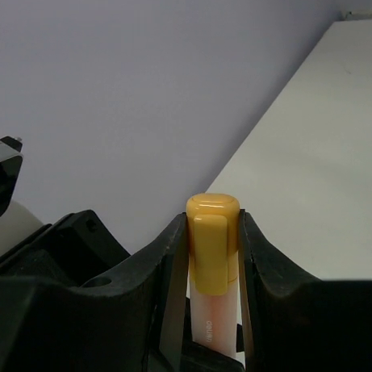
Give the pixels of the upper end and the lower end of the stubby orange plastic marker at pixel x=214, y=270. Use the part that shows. x=213, y=193 and x=214, y=357
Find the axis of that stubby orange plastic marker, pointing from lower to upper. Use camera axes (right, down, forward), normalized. x=-0.04, y=-0.90, z=-0.42
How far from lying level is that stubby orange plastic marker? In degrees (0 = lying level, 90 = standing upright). 46°
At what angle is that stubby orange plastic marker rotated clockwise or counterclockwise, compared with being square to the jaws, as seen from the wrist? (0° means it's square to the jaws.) 2° clockwise
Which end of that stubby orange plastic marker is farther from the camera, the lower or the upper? The lower end
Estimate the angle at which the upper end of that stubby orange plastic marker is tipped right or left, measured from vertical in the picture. 0°
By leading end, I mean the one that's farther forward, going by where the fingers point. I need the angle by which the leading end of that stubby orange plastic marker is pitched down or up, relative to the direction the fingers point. 64° up
